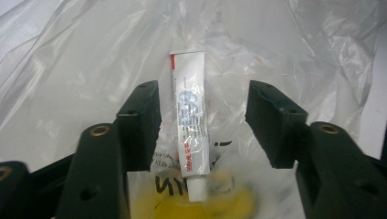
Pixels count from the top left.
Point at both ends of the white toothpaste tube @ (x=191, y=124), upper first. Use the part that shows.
(x=186, y=50) and (x=196, y=201)
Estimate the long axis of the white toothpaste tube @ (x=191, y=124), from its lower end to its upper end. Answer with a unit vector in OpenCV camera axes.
[-0.06, -0.93, 0.36]
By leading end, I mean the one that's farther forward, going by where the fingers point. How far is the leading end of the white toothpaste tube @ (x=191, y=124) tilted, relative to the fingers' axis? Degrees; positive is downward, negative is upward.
-51
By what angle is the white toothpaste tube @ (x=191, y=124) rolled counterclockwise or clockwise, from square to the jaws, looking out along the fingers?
5 degrees CCW
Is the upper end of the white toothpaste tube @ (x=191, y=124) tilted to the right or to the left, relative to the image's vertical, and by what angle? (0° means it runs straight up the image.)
4 degrees left
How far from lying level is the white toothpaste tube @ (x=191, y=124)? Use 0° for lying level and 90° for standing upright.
6 degrees
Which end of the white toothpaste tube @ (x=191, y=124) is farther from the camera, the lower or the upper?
Upper
